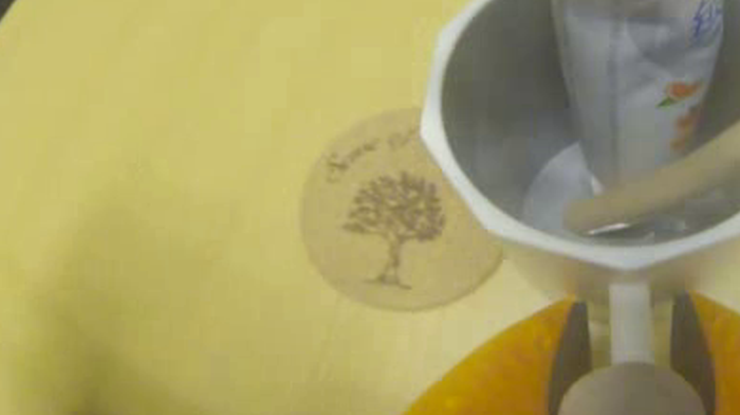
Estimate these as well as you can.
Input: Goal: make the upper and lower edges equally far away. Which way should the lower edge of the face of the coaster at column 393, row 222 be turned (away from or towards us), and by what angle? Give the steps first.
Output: Normal (right, down, forward): [-0.41, -0.27, -0.87]
Result: turn it 15 deg away from us
